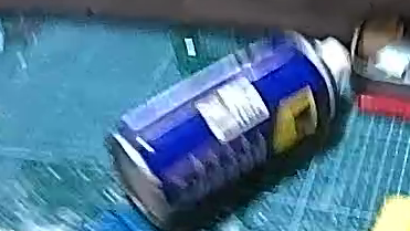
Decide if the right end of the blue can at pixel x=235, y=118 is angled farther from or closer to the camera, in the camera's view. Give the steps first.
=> Ends: right x=348, y=55; left x=126, y=186
Axis, left to right (right, down, forward): x=0.82, y=-0.46, z=0.35
Result: Farther.
